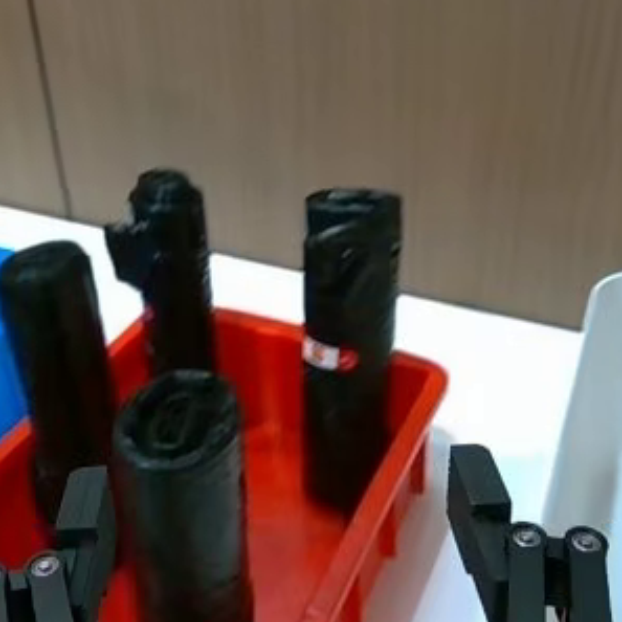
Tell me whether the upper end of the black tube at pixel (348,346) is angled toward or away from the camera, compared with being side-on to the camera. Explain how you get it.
Ends: upper (356,190); lower (339,511)
Axis, lower to upper (right, down, forward): x=0.03, y=-0.90, z=-0.43
Result: Toward.
